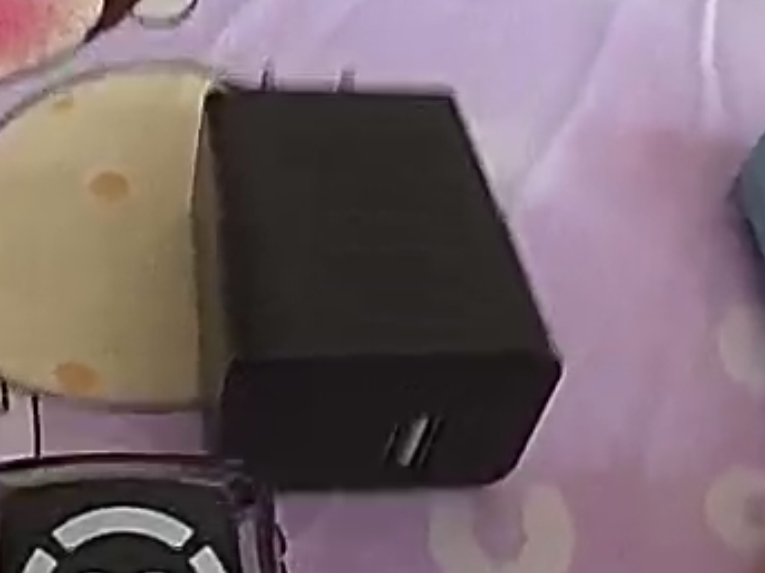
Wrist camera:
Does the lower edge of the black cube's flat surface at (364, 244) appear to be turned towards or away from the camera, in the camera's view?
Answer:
towards
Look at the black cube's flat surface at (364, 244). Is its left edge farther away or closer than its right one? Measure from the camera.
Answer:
closer
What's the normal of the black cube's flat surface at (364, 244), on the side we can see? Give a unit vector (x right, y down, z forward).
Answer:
x=0.18, y=-0.67, z=-0.72
